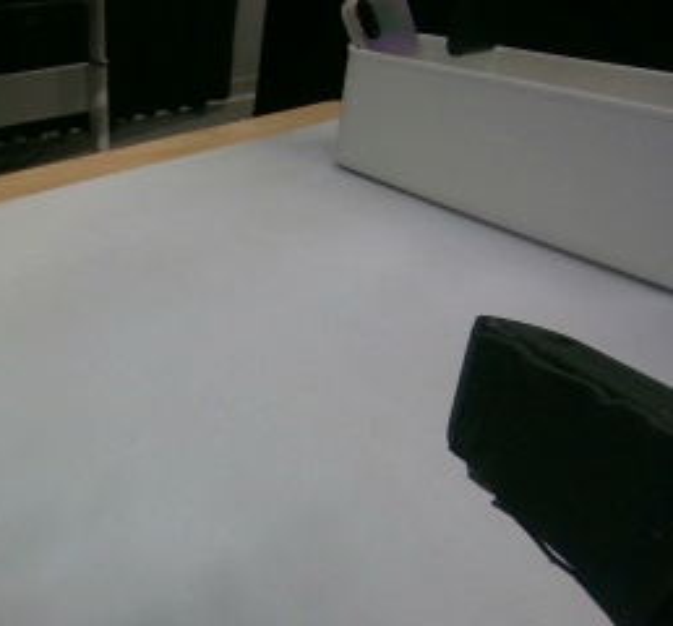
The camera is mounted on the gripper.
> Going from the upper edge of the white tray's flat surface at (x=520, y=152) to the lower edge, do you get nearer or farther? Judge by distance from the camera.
farther
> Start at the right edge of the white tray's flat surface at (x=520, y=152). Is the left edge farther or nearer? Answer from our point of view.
farther
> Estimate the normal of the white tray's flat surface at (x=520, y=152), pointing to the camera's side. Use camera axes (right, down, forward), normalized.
[-0.62, 0.36, -0.69]
